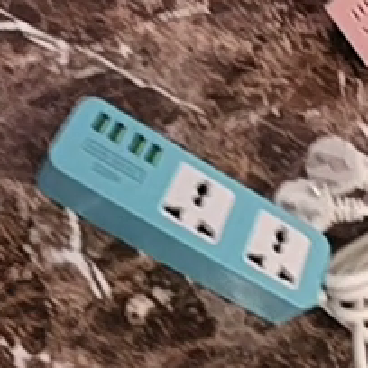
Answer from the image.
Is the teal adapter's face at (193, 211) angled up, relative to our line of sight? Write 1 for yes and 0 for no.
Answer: 1
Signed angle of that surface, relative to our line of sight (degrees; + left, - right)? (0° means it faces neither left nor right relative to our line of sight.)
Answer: -25
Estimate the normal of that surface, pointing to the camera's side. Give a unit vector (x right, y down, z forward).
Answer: x=0.38, y=-0.41, z=-0.83
